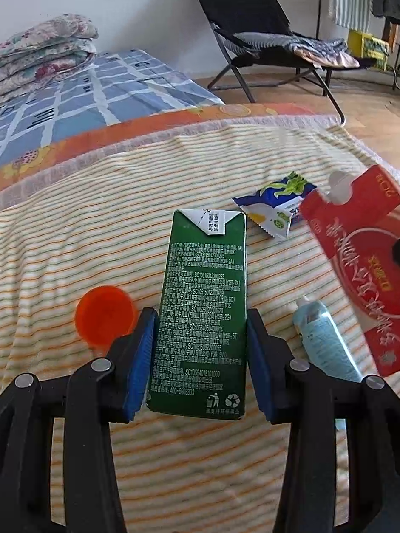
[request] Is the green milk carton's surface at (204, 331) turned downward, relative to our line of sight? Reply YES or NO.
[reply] NO
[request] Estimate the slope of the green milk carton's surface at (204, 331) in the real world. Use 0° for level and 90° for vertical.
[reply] 6°.
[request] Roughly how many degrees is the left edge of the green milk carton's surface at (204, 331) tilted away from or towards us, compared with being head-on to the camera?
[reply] Away by 1°.
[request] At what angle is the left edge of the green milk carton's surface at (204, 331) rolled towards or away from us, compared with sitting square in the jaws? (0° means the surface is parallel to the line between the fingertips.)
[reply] Away by 3°.
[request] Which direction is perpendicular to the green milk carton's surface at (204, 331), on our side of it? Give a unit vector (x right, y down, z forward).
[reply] (-0.03, -0.46, -0.89)
